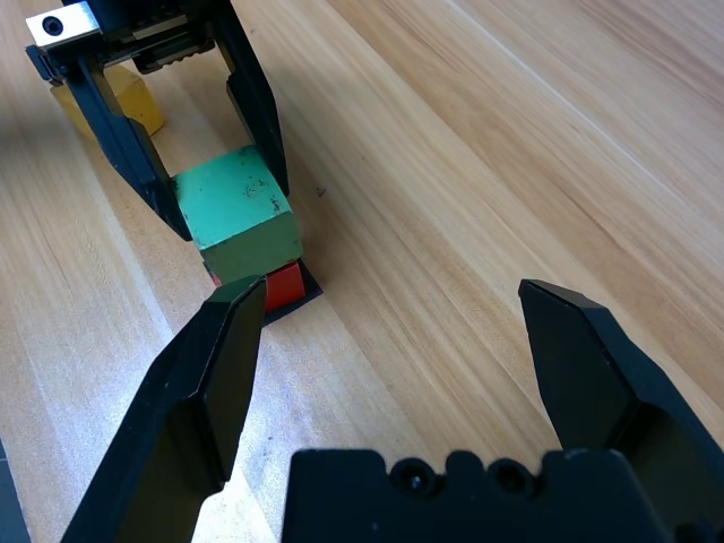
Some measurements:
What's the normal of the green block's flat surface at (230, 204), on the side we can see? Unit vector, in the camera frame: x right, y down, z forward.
(0.02, -0.46, -0.89)

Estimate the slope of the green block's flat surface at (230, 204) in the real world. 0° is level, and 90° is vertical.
1 degree

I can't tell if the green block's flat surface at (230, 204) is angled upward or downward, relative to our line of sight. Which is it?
up

